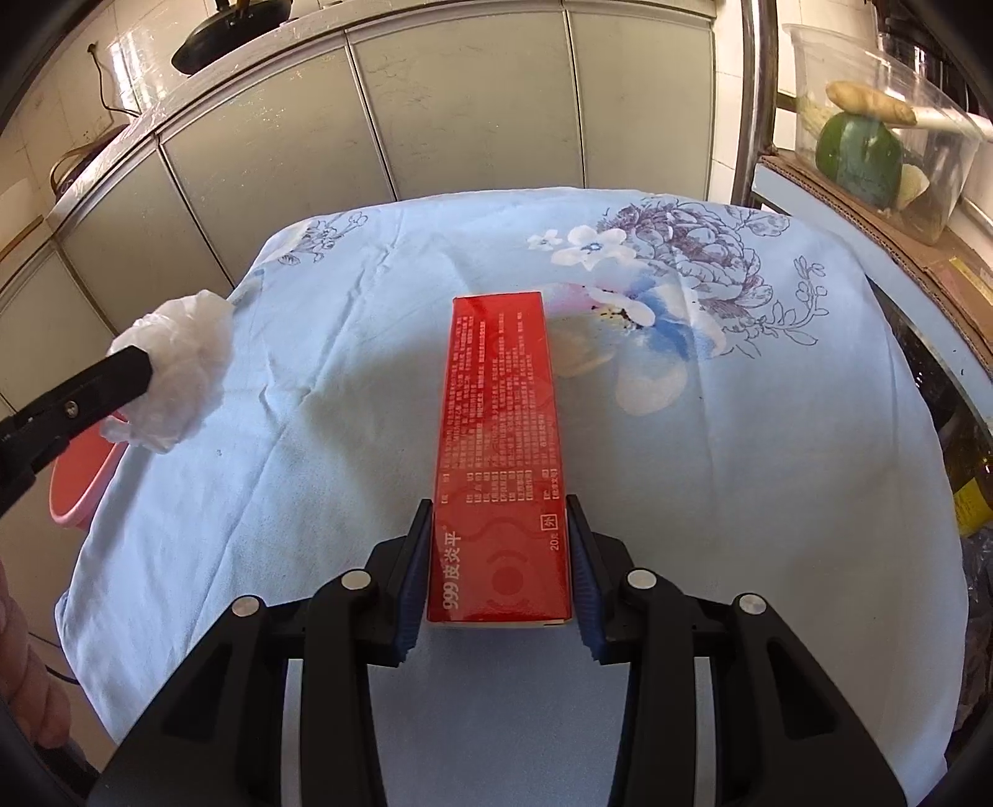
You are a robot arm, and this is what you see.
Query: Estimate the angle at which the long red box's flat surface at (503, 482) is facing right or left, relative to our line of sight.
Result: 6° left.
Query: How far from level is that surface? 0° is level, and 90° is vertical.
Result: 2°.
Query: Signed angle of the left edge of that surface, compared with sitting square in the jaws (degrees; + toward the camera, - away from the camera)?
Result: -7
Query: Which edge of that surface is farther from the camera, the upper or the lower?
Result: The upper edge.
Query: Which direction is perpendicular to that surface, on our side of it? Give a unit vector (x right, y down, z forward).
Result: [-0.11, -0.59, -0.80]
